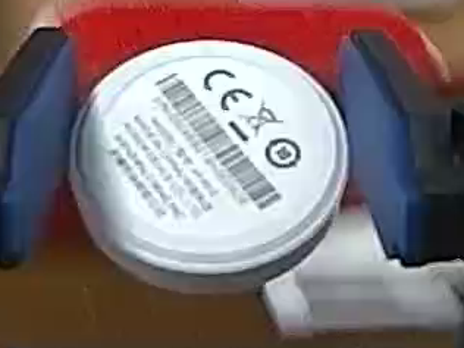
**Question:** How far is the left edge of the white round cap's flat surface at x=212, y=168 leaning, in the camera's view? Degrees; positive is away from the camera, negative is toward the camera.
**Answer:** -1

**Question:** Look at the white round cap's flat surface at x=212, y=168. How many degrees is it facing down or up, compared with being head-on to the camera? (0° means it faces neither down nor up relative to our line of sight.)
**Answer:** up by 24°

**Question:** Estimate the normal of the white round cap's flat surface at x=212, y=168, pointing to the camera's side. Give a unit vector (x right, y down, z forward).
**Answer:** (0.03, -0.41, -0.91)

